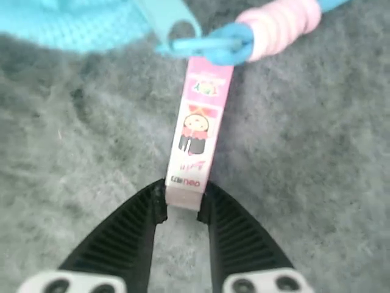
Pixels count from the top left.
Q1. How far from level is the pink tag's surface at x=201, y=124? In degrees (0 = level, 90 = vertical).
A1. 4 degrees.

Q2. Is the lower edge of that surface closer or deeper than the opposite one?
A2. Deeper.

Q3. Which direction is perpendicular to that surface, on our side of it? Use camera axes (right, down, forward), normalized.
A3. x=-0.01, y=0.27, z=-0.96

